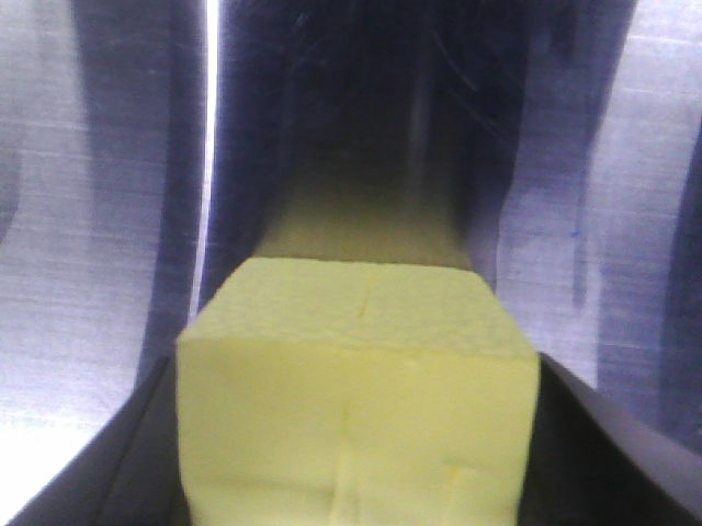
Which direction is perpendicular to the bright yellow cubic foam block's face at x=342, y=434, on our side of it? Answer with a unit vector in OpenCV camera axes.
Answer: [-0.01, 0.06, -1.00]
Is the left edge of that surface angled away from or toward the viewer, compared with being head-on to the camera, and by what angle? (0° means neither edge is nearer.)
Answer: 2° away.
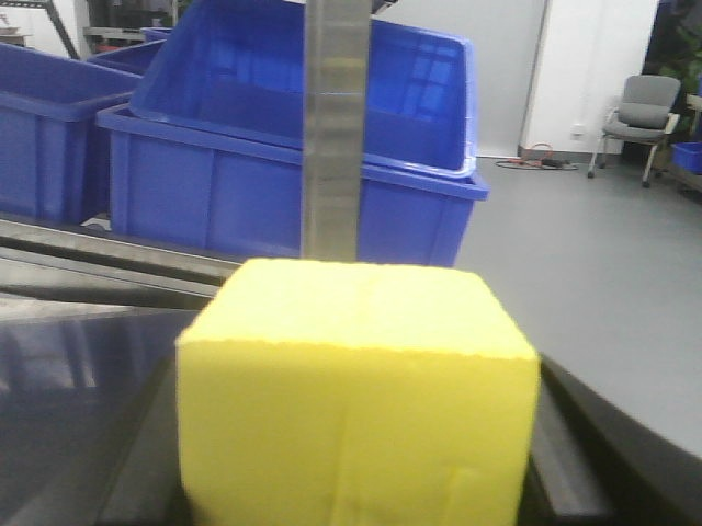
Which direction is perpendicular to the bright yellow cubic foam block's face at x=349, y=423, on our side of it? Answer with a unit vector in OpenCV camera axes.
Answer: [0.00, 0.36, -0.93]
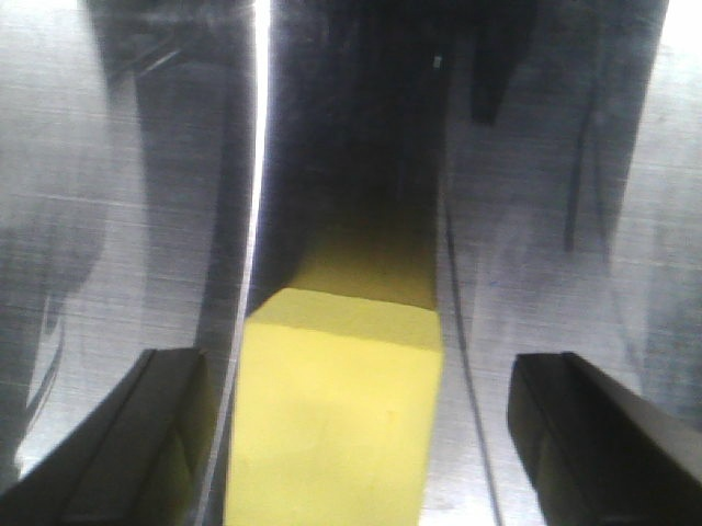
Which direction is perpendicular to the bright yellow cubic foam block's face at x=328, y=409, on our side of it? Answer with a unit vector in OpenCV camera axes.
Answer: [-0.14, 0.06, -0.99]
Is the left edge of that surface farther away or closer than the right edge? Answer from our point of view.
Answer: Farther away.
